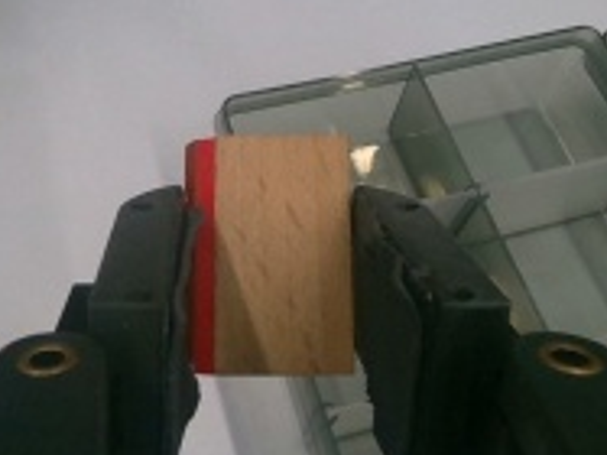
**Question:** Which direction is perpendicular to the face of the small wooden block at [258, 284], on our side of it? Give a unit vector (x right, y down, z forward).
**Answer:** [-0.05, 0.12, -0.99]

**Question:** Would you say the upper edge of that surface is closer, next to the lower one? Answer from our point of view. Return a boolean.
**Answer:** true

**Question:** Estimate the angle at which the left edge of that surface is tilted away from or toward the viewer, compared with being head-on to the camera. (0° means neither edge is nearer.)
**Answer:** 7 deg away

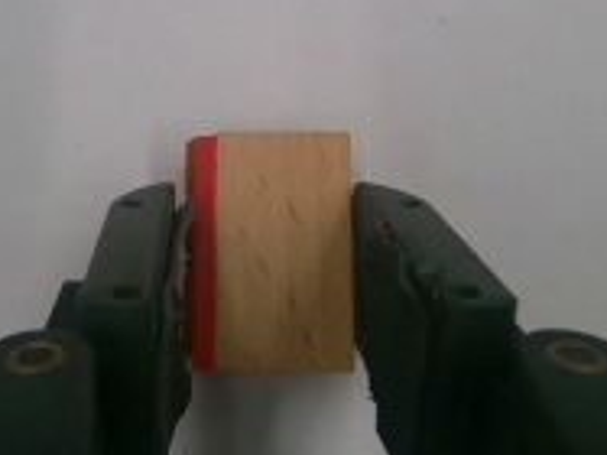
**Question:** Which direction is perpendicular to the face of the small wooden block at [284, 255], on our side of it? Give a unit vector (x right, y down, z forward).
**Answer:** [0.16, -0.10, -0.98]

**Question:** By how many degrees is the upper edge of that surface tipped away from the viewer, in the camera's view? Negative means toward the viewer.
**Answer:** 4

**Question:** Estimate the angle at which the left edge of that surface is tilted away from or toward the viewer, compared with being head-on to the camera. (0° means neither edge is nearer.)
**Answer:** 8 deg toward

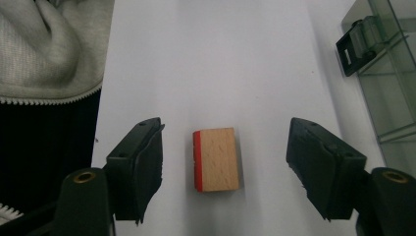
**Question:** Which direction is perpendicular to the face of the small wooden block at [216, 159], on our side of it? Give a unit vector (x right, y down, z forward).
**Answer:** [-0.07, -0.33, -0.94]

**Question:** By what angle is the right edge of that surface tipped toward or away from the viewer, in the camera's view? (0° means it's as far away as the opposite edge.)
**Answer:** 2 deg toward

